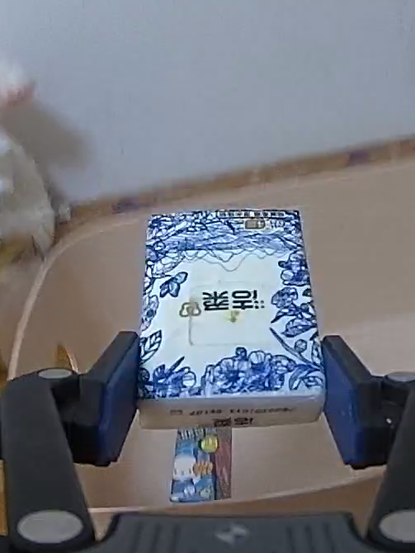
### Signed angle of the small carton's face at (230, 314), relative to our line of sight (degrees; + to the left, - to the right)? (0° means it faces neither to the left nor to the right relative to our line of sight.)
0

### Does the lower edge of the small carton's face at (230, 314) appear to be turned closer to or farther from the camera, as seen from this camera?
Closer to the camera.

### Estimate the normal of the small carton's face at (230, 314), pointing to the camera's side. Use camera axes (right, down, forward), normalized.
[-0.03, -0.65, -0.76]

